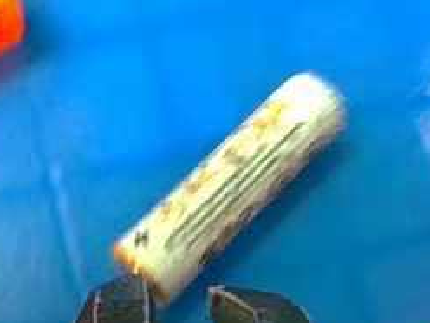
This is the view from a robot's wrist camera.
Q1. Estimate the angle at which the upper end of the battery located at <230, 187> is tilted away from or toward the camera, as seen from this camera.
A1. Away by 23°.

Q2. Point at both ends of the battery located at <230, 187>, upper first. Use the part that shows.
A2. <332, 85> and <136, 282>

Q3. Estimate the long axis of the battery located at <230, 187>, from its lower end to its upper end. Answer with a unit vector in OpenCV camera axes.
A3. x=0.66, y=-0.65, z=0.38

